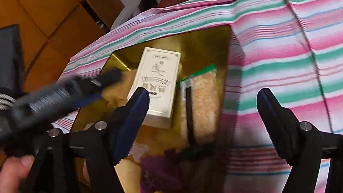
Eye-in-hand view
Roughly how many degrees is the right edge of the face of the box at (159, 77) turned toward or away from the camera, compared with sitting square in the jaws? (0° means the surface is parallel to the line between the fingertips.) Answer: 6° away
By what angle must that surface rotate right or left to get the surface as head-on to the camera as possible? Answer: Turn it 5° right
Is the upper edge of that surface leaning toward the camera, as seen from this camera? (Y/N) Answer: N
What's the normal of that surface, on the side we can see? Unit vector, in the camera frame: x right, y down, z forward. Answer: x=-0.03, y=-0.45, z=-0.89
